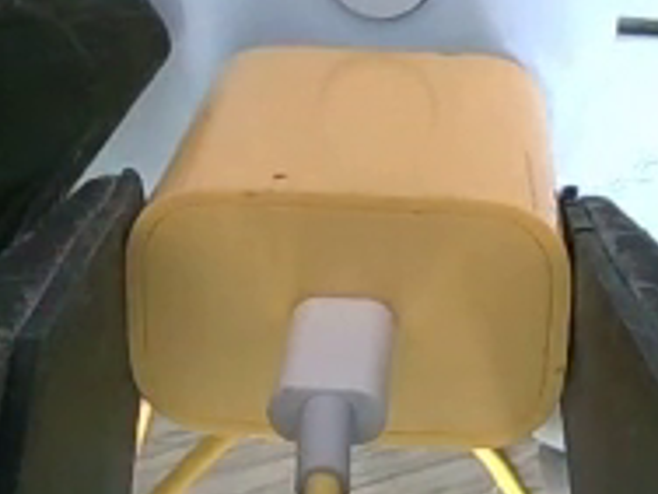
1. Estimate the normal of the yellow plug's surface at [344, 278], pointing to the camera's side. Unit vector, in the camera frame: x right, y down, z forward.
x=-0.07, y=0.38, z=-0.92
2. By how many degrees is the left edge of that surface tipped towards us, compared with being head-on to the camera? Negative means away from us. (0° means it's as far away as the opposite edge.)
-4
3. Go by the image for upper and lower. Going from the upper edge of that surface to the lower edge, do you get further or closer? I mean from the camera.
Further
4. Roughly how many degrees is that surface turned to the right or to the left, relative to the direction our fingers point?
Left by 2 deg
